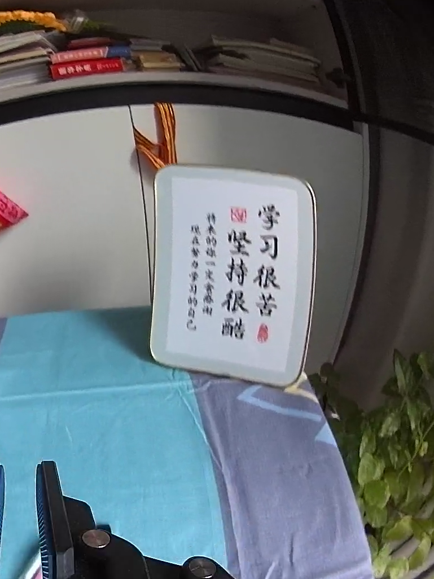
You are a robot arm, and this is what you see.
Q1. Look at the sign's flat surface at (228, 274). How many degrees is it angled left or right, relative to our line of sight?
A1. right by 2°

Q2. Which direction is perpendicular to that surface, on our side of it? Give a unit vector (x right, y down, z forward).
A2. (-0.01, 0.02, -1.00)

